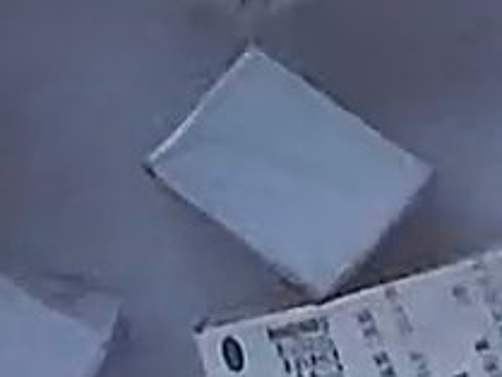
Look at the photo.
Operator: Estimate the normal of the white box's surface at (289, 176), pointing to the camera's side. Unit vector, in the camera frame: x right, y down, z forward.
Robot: x=-0.02, y=0.03, z=-1.00
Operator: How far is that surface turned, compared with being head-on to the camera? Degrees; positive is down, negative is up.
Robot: 1
